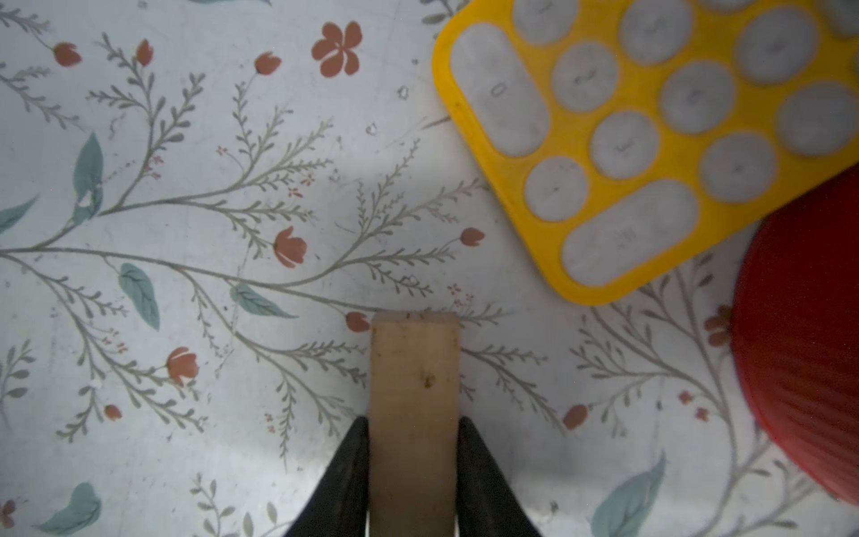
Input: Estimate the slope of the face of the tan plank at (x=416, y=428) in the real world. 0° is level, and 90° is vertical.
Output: 2°
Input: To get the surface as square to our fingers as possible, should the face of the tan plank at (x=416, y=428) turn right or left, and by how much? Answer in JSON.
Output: {"turn": "right", "degrees": 3}
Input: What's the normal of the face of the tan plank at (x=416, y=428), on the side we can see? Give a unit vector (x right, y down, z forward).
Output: x=0.01, y=0.04, z=-1.00
